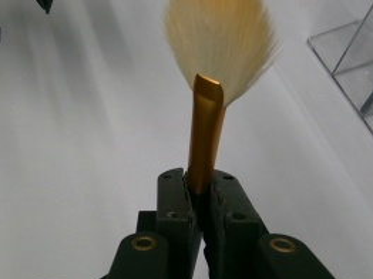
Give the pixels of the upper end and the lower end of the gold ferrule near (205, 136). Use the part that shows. (211, 75) and (198, 194)
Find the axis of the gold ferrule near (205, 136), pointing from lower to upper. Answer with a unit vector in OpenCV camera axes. [0.07, -0.91, -0.40]
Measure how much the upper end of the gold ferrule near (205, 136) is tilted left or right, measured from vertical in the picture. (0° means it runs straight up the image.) 6 degrees right
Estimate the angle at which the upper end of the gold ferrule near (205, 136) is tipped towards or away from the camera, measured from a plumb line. 38 degrees away from the camera
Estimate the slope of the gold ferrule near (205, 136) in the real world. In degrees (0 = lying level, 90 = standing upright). 52 degrees
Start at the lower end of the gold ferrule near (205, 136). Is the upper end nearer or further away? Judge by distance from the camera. Nearer
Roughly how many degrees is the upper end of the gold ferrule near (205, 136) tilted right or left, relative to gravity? 6 degrees right
